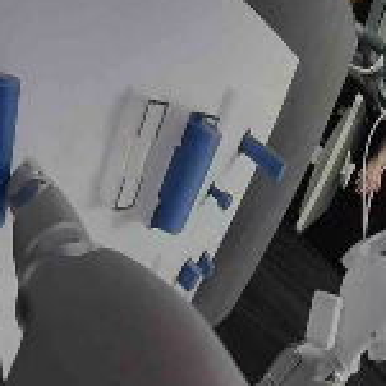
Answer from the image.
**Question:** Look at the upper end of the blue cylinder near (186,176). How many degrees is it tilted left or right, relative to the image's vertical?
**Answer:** Right by 22 degrees.

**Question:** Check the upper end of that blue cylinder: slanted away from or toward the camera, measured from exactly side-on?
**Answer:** Toward the camera.

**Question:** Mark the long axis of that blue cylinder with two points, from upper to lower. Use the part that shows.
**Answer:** (209,118) and (162,233)

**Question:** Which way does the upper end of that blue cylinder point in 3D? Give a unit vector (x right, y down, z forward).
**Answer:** (0.46, -0.85, -0.26)

